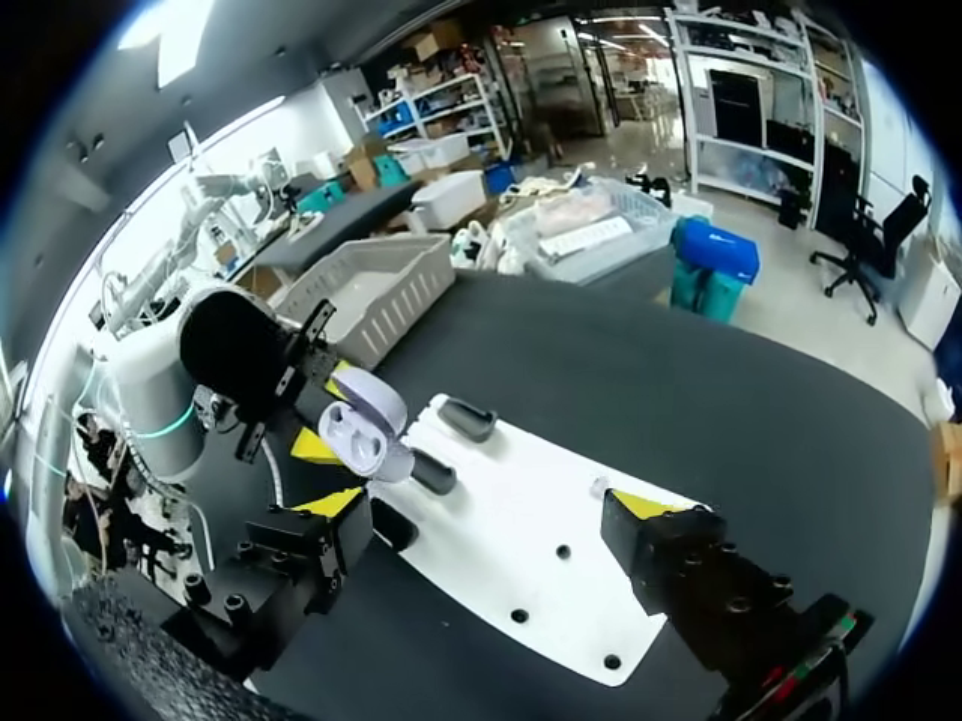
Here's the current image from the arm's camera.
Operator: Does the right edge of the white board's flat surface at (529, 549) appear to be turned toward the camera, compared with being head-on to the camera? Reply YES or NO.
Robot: YES
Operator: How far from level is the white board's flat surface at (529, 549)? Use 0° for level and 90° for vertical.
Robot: 0°
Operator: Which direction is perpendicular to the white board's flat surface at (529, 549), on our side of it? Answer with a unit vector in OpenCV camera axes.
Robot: (-0.31, -0.65, -0.70)
